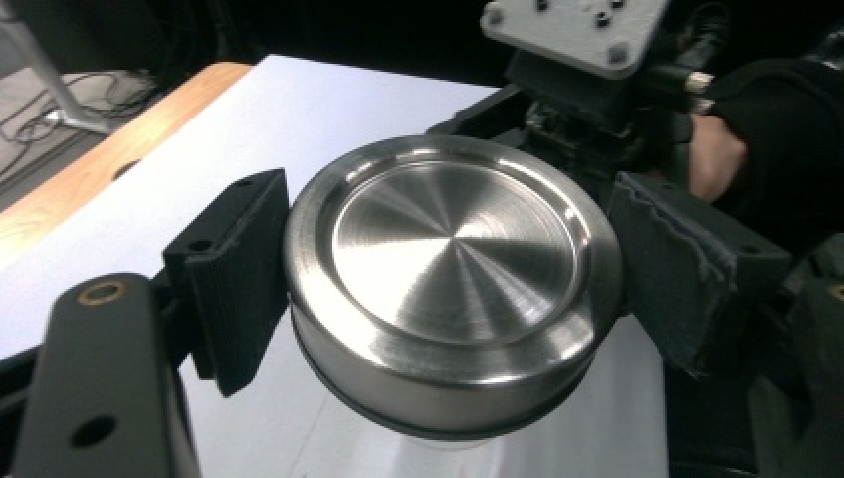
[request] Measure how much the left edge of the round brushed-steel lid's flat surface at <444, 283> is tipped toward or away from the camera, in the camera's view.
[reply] 8° toward.
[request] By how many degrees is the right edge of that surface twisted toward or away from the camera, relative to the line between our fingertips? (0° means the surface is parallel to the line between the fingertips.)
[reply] 4° away.
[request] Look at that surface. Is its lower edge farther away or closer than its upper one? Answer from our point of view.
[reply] Closer.
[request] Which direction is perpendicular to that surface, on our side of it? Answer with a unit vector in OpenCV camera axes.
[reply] x=0.07, y=-0.64, z=-0.76
